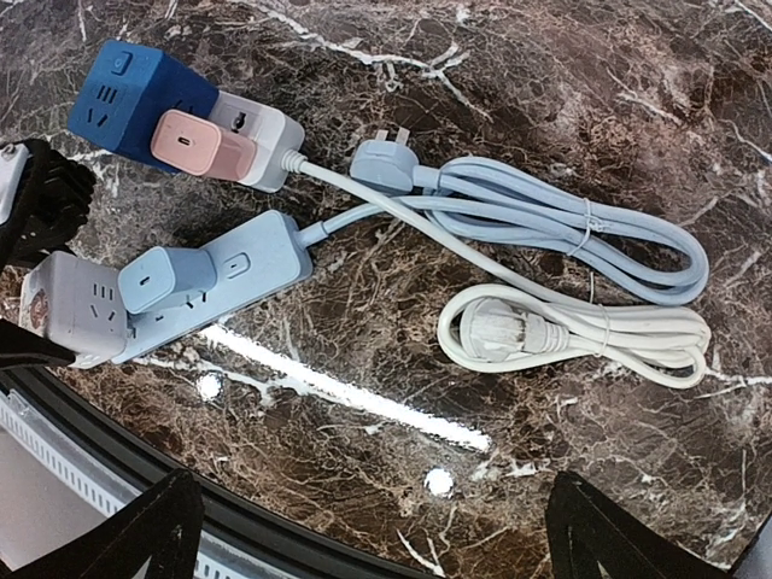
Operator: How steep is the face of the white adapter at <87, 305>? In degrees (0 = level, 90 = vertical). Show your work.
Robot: Normal (right, down, forward): x=0.92, y=-0.31, z=-0.24
Up: x=-0.15, y=0.08, z=-0.98
Result: 86°
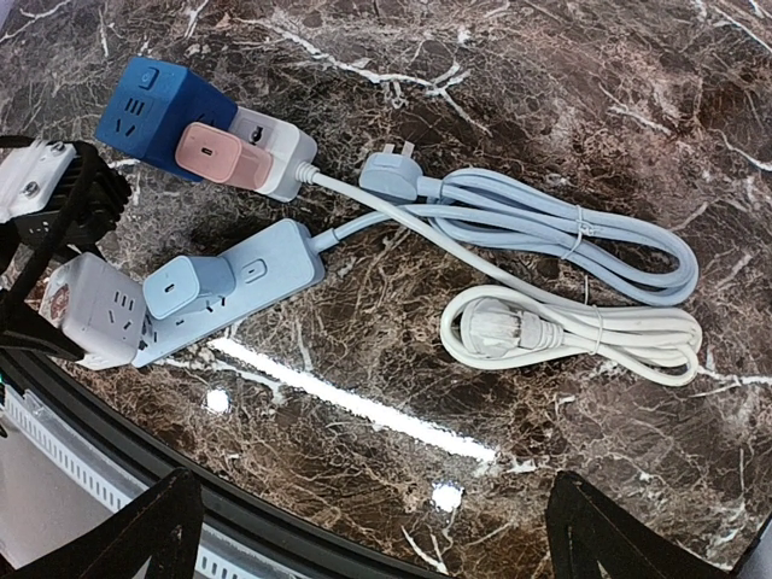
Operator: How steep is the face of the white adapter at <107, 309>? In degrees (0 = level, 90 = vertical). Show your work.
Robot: Normal (right, down, forward): x=0.94, y=-0.21, z=-0.28
Up: x=-0.17, y=0.04, z=-0.98
Result: 84°
